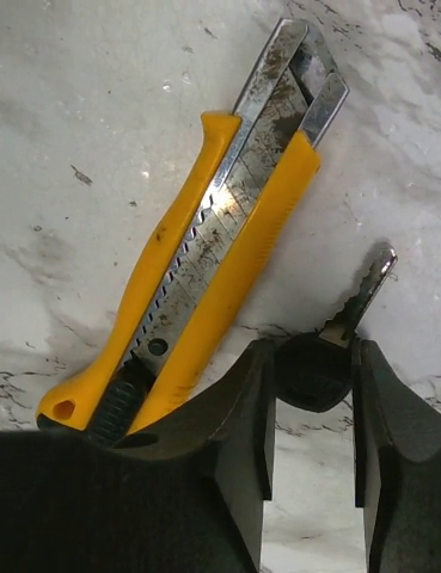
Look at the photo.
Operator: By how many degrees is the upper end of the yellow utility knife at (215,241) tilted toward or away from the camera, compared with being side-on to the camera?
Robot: 32 degrees toward
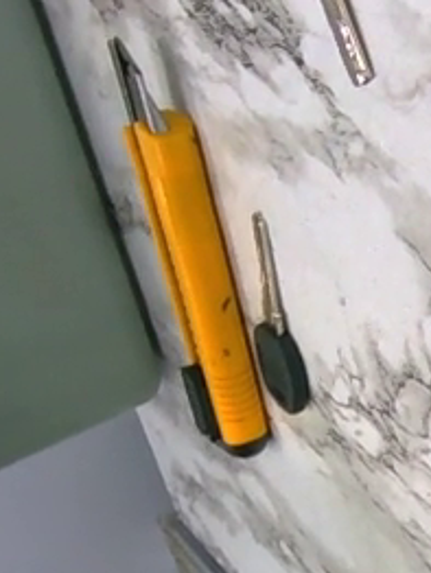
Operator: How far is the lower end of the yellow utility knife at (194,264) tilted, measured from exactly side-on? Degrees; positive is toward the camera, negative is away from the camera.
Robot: -21
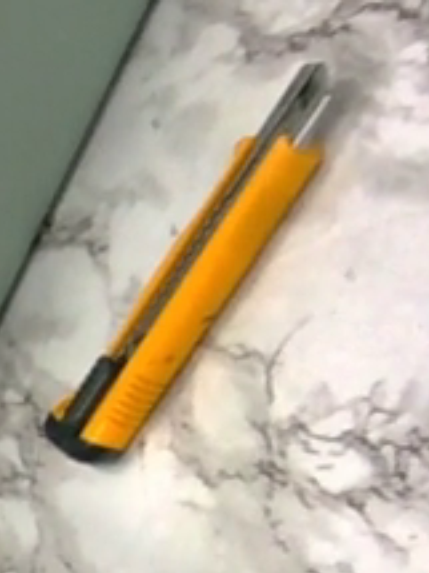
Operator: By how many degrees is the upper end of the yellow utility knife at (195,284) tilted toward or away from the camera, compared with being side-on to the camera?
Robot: 7 degrees toward
